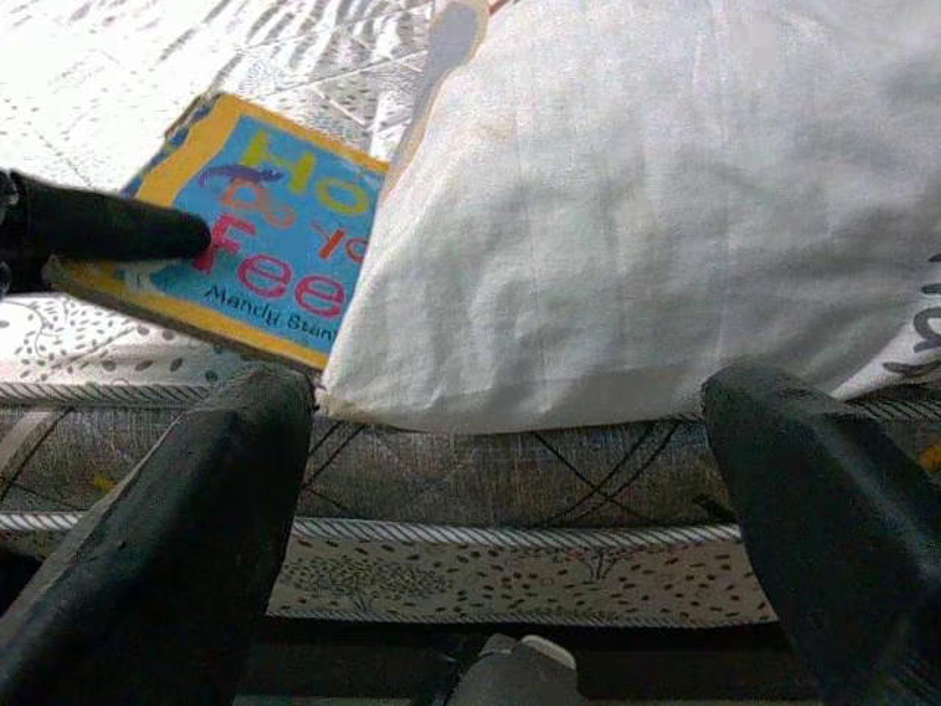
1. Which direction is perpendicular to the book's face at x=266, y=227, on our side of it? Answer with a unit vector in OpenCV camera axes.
(0.38, -0.51, -0.77)
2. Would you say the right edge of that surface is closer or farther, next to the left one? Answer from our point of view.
Farther
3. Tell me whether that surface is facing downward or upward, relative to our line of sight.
Up
